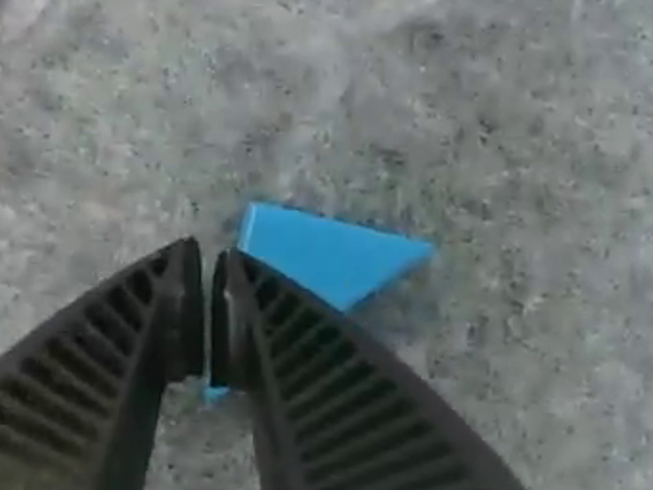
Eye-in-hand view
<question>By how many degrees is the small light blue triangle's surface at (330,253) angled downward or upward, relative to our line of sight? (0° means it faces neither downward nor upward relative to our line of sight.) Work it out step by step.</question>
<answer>Normal (right, down, forward): x=0.24, y=-0.11, z=-0.96
Result: 6° upward</answer>
